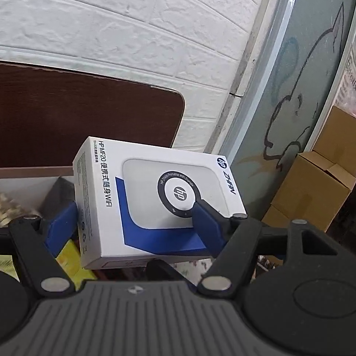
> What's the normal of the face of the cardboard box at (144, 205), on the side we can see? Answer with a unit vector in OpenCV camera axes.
[0.51, -0.47, -0.72]
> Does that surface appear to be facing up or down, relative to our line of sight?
up
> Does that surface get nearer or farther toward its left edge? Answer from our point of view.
nearer
